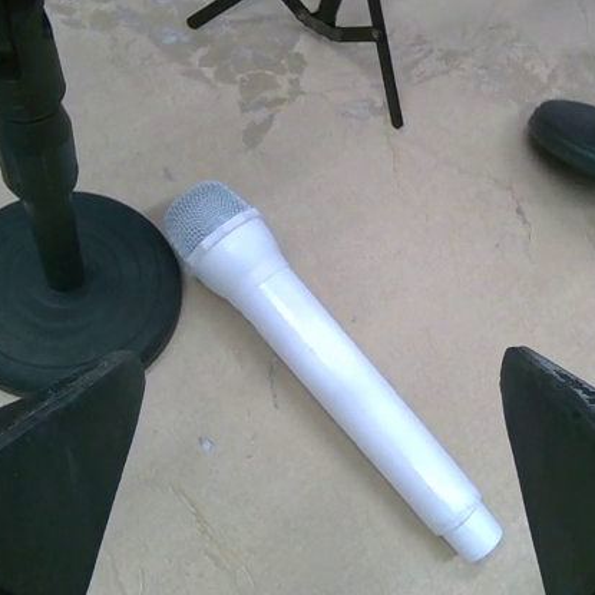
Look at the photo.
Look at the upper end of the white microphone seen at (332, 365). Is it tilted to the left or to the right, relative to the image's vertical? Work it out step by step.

Ends: upper (187, 190); lower (488, 554)
Result: left

